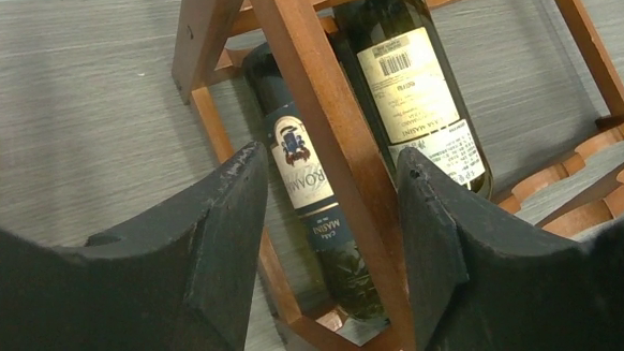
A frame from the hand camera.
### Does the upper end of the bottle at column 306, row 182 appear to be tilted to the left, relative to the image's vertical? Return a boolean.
true

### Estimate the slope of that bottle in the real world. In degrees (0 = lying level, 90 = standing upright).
3°

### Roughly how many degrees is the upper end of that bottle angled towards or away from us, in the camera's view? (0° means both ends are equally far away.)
away by 1°

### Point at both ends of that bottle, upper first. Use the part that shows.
column 251, row 49 and column 366, row 327

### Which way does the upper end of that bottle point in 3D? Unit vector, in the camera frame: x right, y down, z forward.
[-0.39, -0.92, 0.02]

